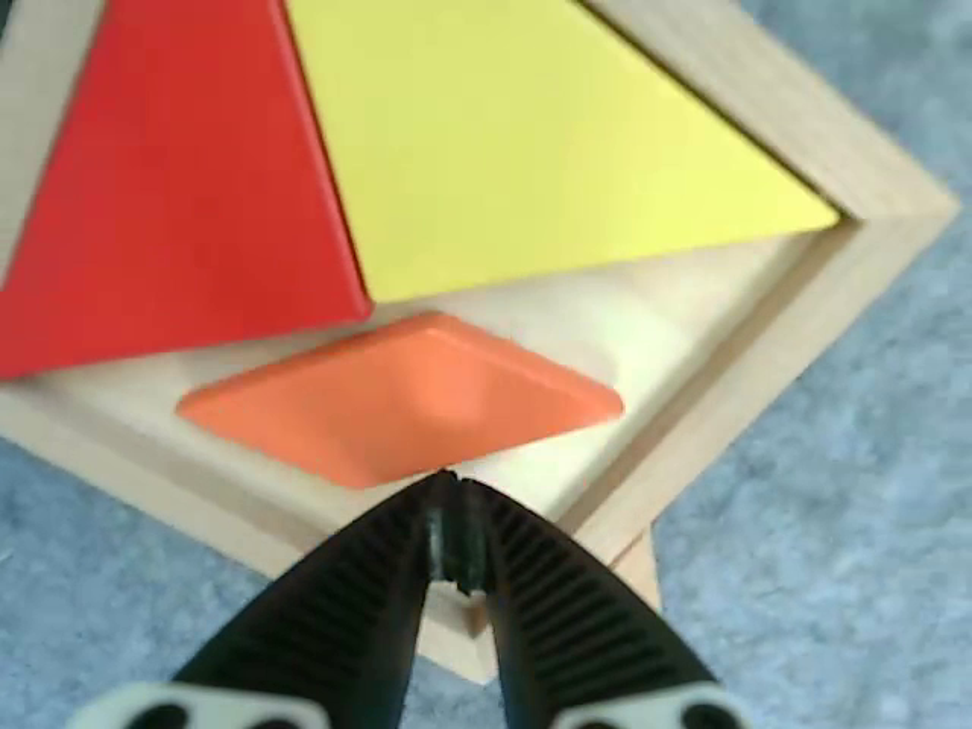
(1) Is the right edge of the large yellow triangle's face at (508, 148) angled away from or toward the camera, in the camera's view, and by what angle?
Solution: 2° toward
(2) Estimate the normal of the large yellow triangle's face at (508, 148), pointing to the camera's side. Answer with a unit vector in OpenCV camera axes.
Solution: (-0.06, 0.40, -0.91)
